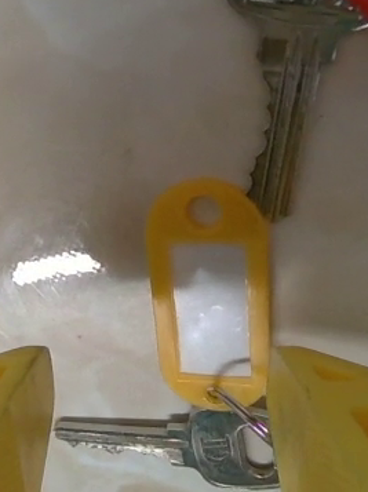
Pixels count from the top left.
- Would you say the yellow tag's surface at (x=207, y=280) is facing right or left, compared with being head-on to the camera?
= left
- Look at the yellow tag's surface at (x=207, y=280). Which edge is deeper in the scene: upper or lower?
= lower
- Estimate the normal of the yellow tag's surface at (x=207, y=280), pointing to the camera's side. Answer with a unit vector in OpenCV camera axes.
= (-0.18, 0.49, -0.85)
